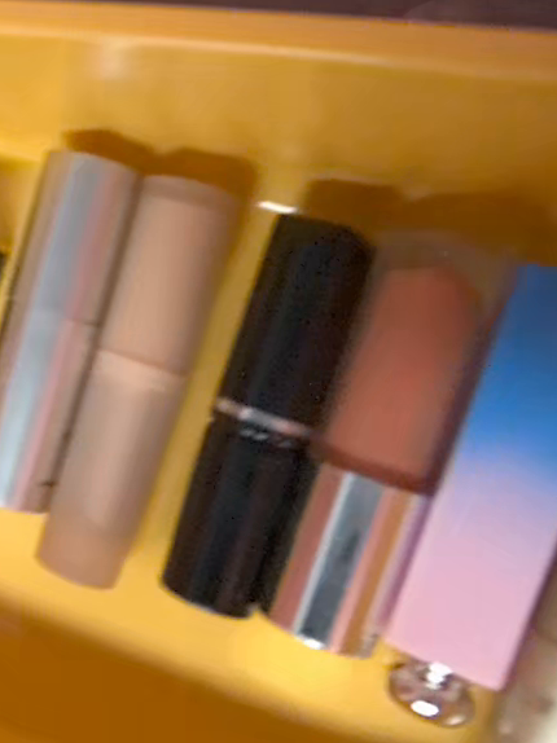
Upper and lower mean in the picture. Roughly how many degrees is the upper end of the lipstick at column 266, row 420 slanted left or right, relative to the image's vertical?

right by 15°

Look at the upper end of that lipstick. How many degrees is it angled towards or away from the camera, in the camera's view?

towards the camera by 3°

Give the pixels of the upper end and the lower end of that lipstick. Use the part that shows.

column 321, row 220 and column 213, row 611

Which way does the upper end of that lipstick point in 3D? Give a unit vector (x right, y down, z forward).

[0.26, -0.97, 0.00]

